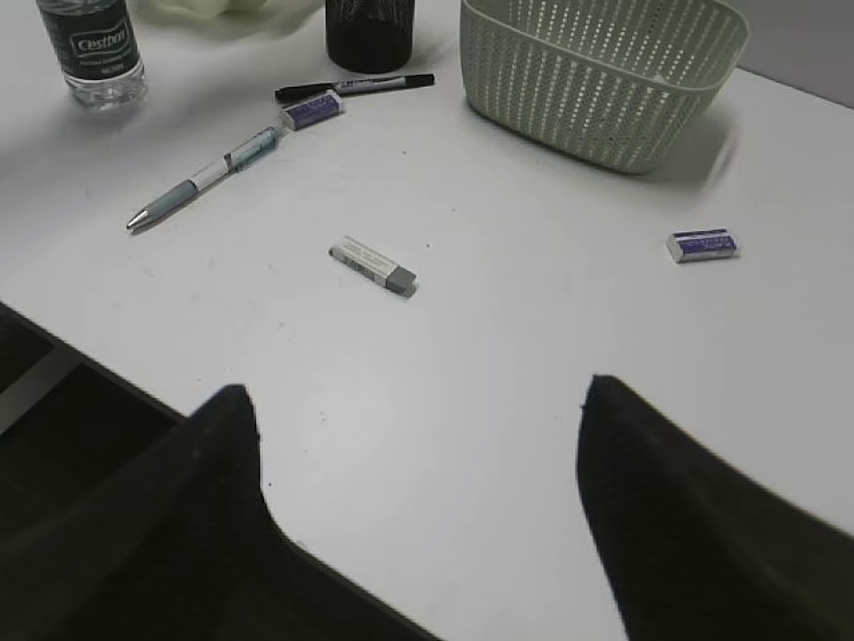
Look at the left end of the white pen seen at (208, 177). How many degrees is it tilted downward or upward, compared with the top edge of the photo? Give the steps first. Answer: Ends: left (127, 229); right (284, 128)
Result: 33 deg down
